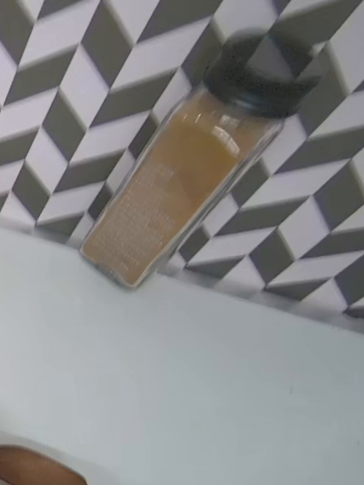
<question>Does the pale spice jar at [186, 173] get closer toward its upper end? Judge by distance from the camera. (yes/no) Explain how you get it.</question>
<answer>Ends: upper [295, 41]; lower [104, 273]
Axis, lower to upper (right, down, forward): x=0.55, y=-0.72, z=-0.43
Result: Yes.</answer>
